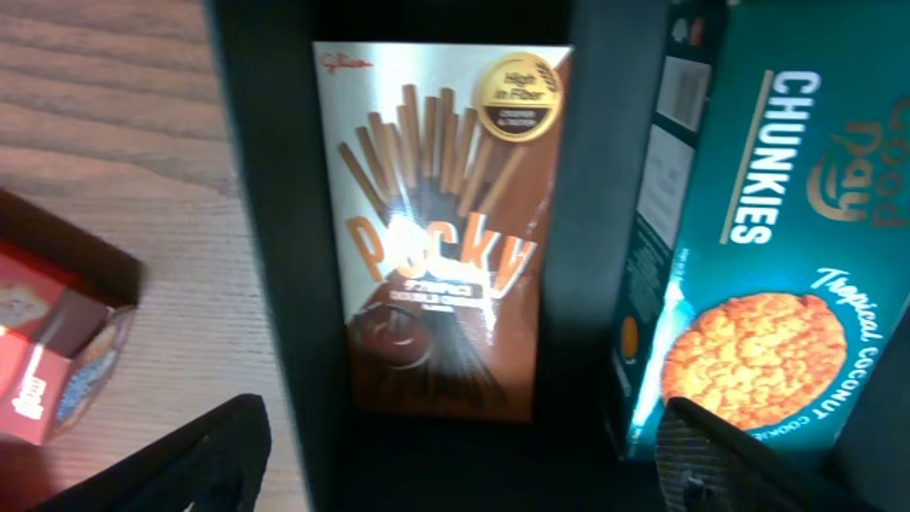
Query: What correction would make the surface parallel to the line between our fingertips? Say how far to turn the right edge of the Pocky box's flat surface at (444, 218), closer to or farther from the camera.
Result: turn it farther from the camera by 4 degrees
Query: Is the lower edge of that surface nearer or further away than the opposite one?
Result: further away
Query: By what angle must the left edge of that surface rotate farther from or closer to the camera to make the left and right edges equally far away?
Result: turn it closer to the camera by 6 degrees
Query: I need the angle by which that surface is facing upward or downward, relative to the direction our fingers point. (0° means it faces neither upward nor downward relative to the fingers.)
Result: down by 1 degree
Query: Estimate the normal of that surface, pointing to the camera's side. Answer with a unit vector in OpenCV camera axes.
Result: x=-0.08, y=0.45, z=-0.89
